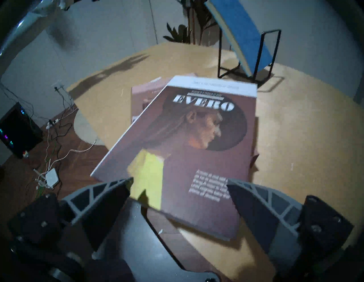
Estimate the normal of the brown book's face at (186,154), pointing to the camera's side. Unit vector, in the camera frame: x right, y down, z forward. [-0.11, -0.61, -0.78]
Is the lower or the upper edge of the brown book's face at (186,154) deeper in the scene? upper
